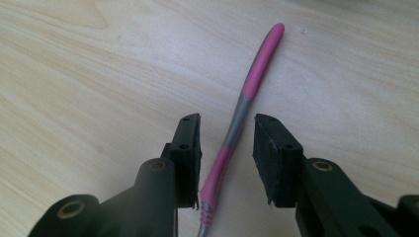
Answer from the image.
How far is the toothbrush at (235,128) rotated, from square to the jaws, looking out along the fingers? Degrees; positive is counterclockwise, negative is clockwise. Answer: -21
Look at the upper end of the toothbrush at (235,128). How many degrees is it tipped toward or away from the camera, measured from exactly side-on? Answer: Toward the camera by 4 deg
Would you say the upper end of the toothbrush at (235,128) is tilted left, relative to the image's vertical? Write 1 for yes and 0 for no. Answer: 0
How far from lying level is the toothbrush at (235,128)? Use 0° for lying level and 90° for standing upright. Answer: 0 deg
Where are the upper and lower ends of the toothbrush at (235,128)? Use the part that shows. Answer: (276,21) and (194,234)
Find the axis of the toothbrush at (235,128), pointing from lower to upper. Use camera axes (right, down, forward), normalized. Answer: x=0.35, y=-0.93, z=-0.05
